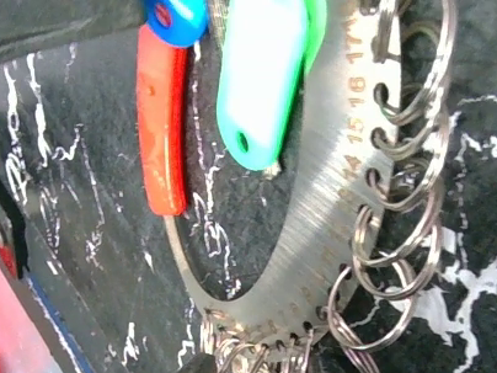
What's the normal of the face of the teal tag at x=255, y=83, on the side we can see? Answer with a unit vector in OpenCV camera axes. [-0.75, 0.32, -0.58]
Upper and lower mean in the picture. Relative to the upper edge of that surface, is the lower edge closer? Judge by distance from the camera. No
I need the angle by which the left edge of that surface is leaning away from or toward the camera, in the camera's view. Away by 50 deg
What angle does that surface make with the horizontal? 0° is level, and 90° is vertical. 5 deg
